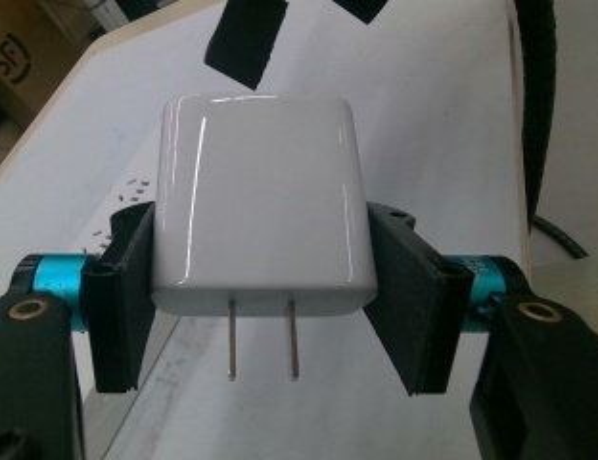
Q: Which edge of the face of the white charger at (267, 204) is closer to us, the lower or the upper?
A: Lower.
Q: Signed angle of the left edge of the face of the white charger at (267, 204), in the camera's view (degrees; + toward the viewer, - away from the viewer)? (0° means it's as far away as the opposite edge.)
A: 4
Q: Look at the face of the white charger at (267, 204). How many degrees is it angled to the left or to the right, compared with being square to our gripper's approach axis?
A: 3 deg left.
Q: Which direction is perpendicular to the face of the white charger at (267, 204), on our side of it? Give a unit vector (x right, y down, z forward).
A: (0.14, -0.42, -0.90)
